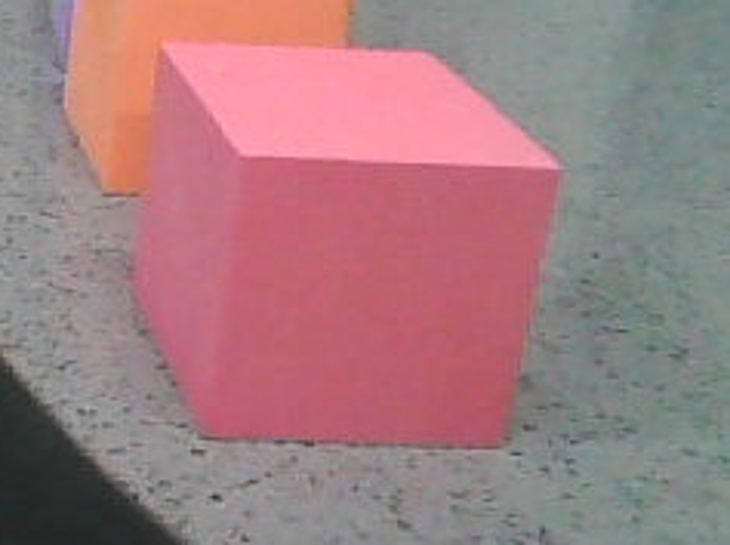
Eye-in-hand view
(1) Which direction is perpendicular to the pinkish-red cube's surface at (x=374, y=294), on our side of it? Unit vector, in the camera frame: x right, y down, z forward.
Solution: x=0.31, y=0.47, z=-0.83
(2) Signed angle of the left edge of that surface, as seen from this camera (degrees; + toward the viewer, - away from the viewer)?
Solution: 21
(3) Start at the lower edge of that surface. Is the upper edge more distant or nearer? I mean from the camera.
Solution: nearer
